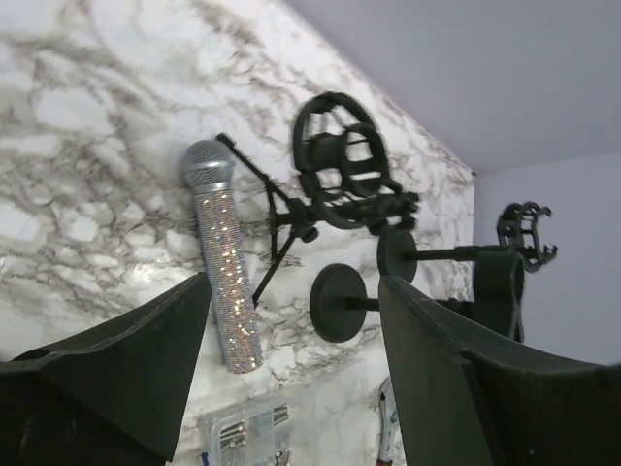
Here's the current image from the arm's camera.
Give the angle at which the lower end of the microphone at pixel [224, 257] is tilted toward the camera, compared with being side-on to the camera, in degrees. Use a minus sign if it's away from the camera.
-9

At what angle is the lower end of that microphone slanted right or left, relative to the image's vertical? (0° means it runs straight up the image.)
10° right.

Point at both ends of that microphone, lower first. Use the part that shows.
[245, 373] and [203, 140]

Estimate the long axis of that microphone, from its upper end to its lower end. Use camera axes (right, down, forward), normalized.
(0.15, 0.98, 0.11)

